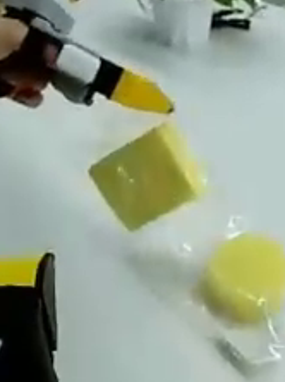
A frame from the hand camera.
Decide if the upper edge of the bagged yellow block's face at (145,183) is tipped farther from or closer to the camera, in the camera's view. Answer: Closer.
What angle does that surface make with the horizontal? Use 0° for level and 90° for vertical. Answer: 76°.
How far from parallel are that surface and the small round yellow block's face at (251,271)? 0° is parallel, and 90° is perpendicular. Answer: 72°.
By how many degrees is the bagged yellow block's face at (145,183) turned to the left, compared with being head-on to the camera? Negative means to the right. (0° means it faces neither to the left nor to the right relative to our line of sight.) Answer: 27
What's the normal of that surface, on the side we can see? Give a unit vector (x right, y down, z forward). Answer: (-0.42, 0.44, -0.79)
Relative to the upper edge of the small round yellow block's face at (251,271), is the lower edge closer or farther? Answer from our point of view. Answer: Closer.
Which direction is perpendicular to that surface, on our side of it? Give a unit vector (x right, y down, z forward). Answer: (-0.18, -0.71, -0.68)
